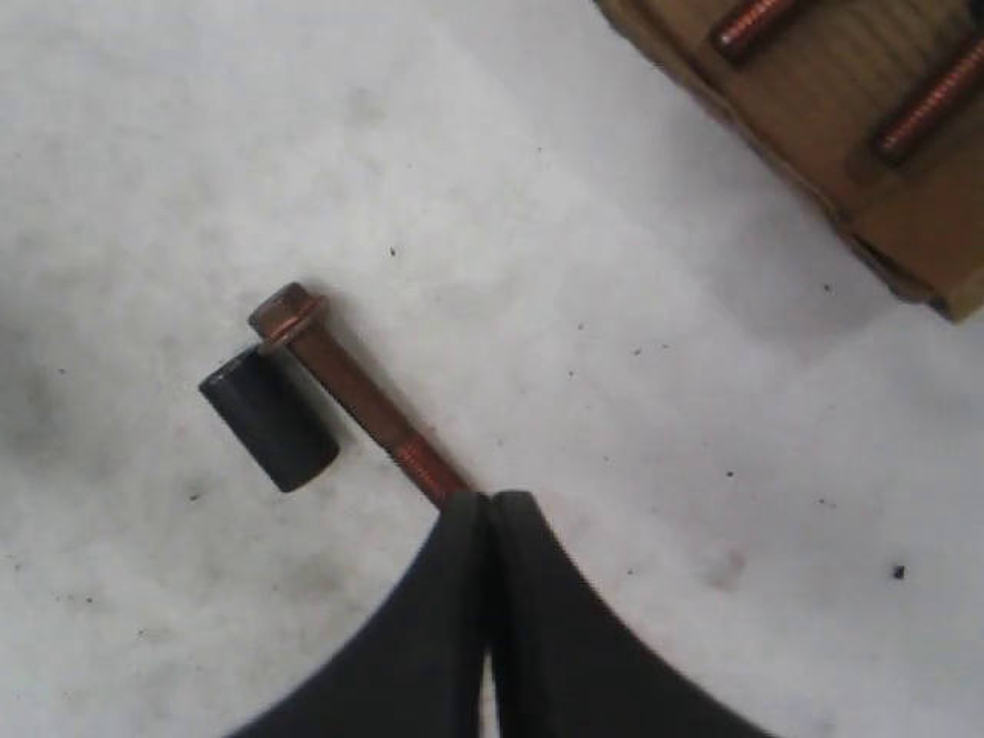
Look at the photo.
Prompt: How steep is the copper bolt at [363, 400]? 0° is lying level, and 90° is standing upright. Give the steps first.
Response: Ends: upper [269, 298]; lower [455, 500]
Axis, lower to upper (right, down, forward): x=-0.60, y=-0.72, z=-0.35
Up: x=-0.10, y=0.35, z=-0.93
Result: 7 degrees

